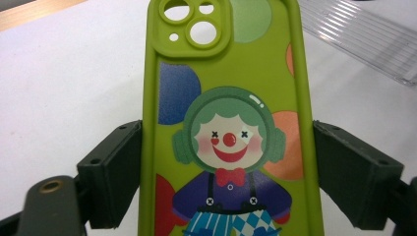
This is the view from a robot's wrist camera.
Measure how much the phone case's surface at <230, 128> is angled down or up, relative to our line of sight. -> 8 deg up.
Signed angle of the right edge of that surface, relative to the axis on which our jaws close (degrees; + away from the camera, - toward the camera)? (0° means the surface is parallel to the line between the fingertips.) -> 0
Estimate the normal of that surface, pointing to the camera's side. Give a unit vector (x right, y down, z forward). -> (0.00, -0.19, -0.98)
